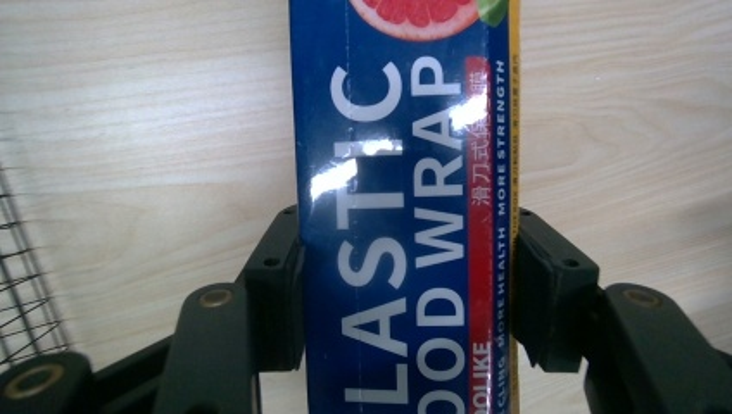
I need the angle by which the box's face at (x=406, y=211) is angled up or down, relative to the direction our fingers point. 13° up
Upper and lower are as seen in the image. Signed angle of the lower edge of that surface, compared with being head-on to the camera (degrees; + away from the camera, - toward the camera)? 5
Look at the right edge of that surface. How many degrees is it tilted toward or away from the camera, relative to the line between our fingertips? 4° toward
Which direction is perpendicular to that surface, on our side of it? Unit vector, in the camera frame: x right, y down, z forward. x=-0.08, y=0.07, z=-0.99
